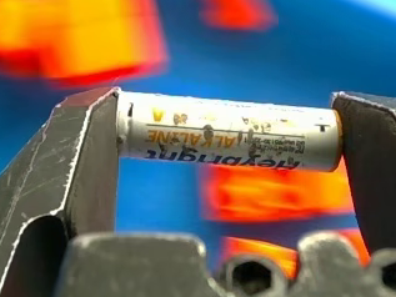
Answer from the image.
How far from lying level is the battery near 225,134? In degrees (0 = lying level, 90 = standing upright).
4°
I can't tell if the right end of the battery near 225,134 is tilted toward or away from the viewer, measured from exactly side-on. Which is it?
Away from the viewer
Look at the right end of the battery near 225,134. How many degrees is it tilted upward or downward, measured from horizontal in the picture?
5° downward
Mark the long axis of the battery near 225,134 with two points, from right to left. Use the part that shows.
342,144 and 112,124
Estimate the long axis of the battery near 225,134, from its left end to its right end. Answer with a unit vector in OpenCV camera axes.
(0.99, 0.08, 0.09)
